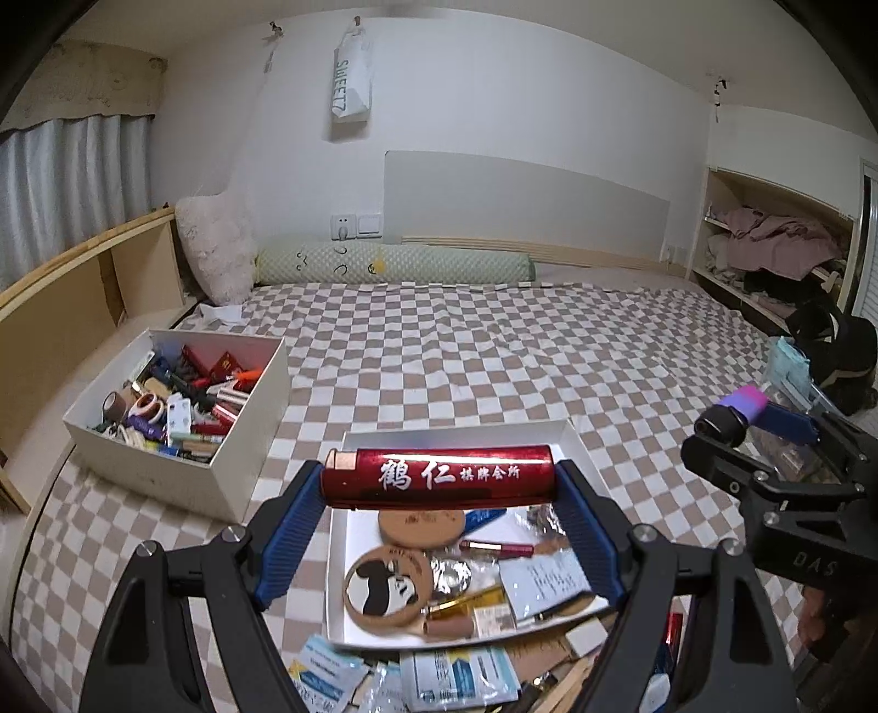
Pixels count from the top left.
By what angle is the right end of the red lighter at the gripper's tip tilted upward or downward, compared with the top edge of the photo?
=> 3° up.
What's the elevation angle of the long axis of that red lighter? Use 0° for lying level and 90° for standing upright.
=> 4°.
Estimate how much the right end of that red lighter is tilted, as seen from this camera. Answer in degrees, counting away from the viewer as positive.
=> 1
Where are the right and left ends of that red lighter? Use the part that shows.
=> (555,469) and (319,483)
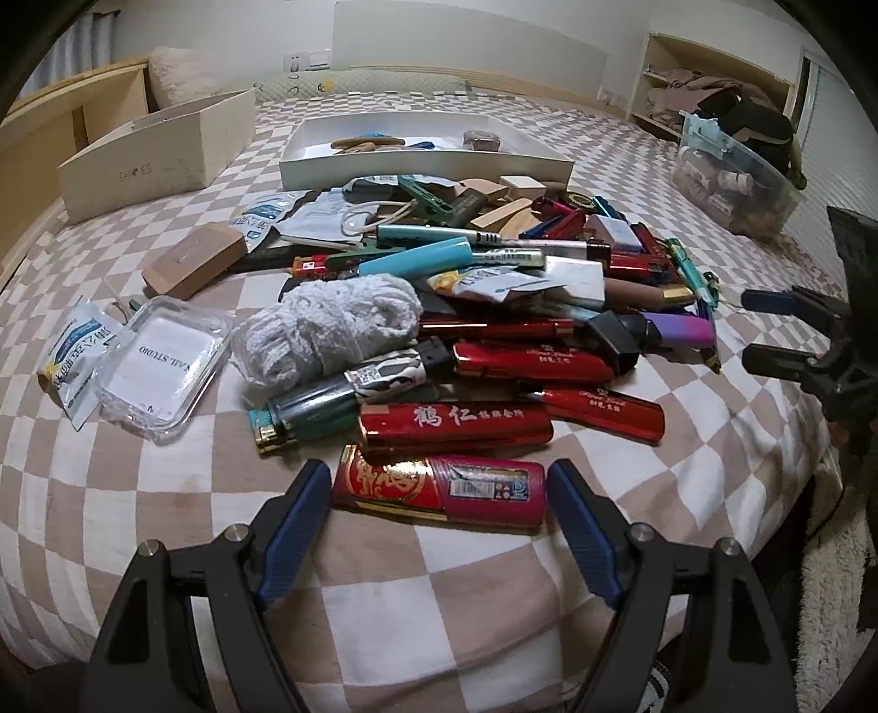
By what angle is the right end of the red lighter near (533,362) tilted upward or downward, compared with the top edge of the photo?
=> 5° down.
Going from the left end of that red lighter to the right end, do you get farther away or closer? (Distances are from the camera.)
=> Farther away.
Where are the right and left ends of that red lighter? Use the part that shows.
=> (614,370) and (452,356)
